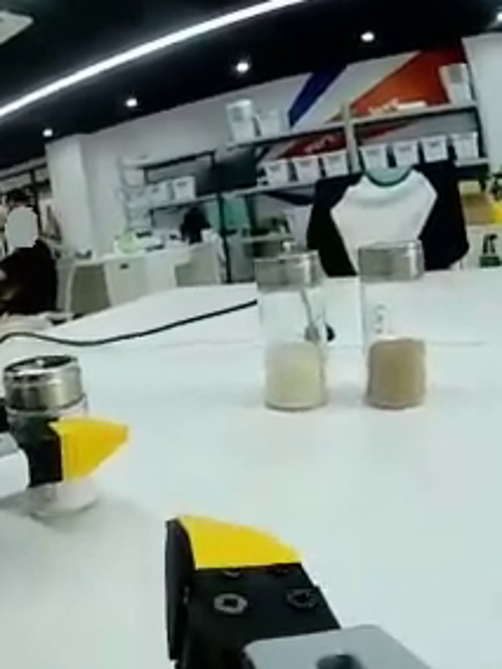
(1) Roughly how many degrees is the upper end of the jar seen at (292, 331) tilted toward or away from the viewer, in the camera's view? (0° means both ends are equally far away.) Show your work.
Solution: Ends: upper (284, 254); lower (296, 409)
Axis, lower to upper (right, down, forward): [-0.10, -0.97, -0.20]
Result: 12 degrees toward.
